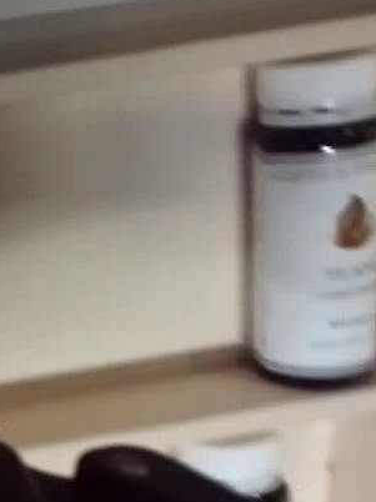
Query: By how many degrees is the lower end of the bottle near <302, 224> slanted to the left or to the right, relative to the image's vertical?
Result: right by 2°
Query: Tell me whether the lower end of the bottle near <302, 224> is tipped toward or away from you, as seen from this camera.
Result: away
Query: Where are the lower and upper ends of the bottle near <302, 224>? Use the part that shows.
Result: <308, 386> and <296, 59>
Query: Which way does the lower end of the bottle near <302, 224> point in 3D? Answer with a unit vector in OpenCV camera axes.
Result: (0.07, 0.97, 0.23)
